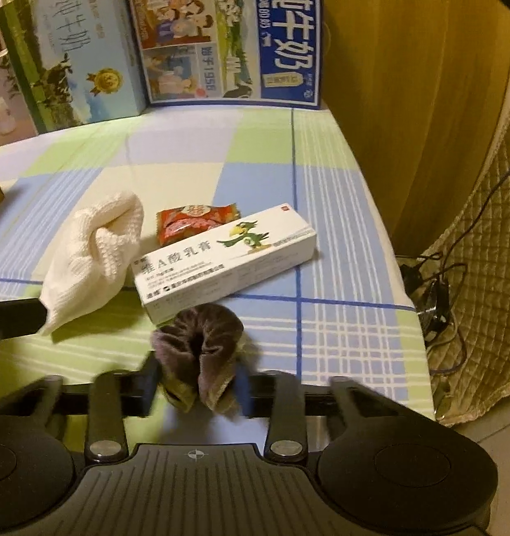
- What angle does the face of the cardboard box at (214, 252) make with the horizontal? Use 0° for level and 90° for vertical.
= 1°
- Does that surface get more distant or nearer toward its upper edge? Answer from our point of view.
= more distant
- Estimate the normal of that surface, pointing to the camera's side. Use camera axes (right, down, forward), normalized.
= x=0.04, y=-0.63, z=-0.78
